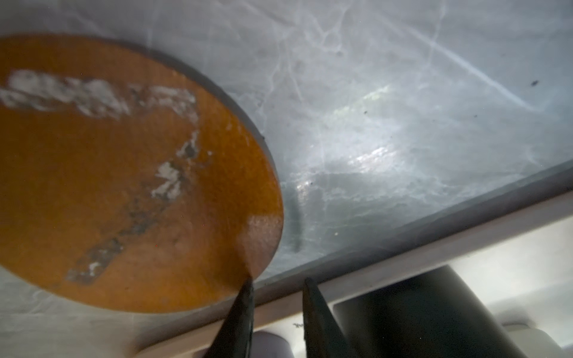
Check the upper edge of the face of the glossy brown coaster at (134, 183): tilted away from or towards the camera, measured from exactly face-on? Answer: Towards.
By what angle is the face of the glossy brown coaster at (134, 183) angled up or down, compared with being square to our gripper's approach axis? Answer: 4° down.
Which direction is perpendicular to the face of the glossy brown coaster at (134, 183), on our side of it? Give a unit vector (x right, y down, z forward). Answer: x=0.12, y=0.53, z=-0.84
